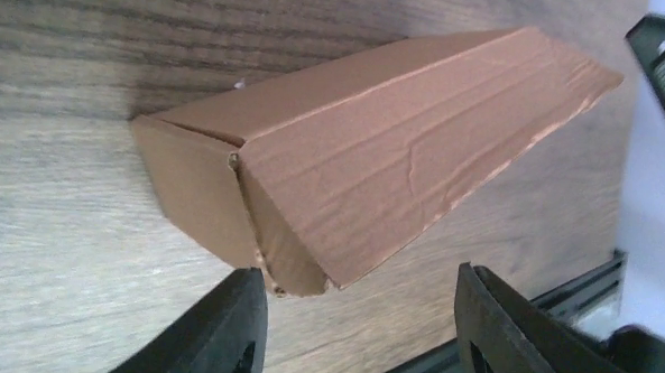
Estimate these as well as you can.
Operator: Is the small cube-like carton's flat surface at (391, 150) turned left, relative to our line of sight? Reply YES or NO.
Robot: NO
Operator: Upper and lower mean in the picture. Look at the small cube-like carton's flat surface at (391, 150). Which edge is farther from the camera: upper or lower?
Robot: upper
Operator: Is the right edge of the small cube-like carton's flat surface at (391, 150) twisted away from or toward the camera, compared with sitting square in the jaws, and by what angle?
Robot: away by 19°
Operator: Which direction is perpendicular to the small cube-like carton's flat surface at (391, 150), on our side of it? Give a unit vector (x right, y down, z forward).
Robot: (0.27, -0.54, -0.80)
